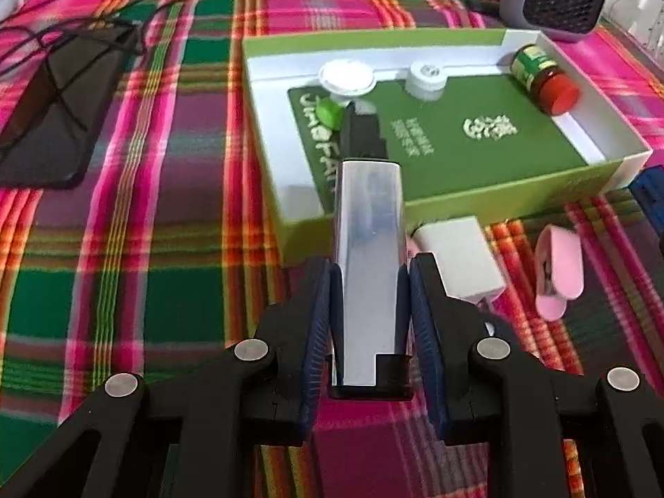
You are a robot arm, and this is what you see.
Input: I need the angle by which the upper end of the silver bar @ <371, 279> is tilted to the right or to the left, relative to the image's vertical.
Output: 1° to the left
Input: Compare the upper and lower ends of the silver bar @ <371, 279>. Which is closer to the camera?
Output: the lower end
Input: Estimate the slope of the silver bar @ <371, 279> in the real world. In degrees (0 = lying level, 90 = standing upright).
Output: 8°
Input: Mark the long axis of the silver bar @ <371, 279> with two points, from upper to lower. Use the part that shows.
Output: <370, 159> and <372, 398>
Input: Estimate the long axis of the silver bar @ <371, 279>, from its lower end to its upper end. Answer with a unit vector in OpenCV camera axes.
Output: (0.04, -0.91, 0.42)
